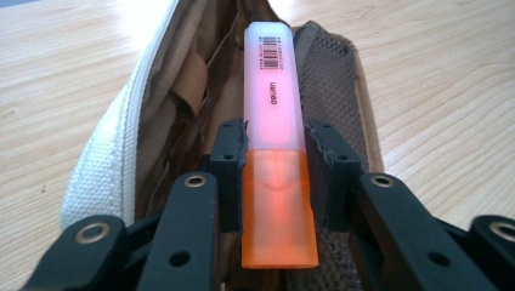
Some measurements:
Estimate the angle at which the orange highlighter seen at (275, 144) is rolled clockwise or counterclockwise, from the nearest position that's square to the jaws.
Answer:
counterclockwise by 3°
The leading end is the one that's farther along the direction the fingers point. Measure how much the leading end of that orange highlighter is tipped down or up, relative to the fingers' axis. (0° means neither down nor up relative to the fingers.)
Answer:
up by 51°
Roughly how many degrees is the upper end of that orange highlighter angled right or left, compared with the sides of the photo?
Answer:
left by 4°
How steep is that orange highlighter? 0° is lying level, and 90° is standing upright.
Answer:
15°
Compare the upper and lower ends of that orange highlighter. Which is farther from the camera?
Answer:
upper
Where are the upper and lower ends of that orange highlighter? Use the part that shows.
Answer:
(266, 21) and (283, 268)
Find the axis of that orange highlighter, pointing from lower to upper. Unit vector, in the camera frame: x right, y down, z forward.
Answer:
(-0.04, -0.93, 0.36)
